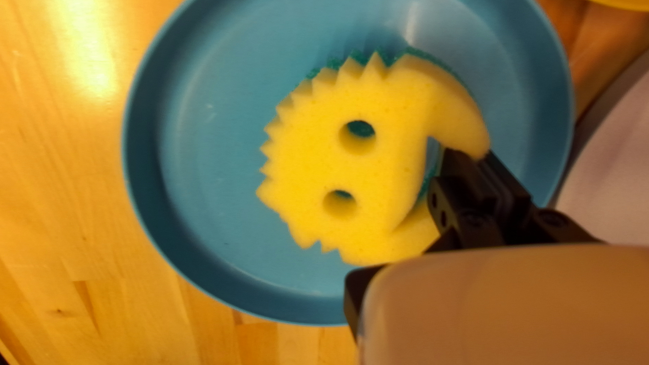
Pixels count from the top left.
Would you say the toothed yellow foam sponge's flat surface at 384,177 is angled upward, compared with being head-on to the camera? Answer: no
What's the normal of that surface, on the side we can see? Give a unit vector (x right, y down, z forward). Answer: x=-0.11, y=0.44, z=-0.89
